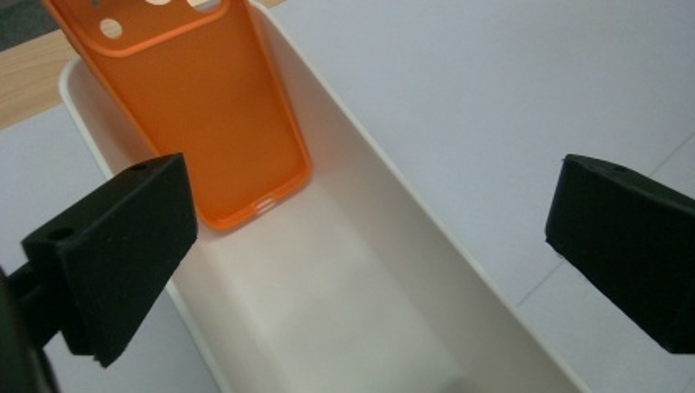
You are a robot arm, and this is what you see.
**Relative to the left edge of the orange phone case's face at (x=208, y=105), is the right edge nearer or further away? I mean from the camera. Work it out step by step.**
Normal (right, down, forward): x=0.51, y=0.47, z=-0.72
Result: Further away.

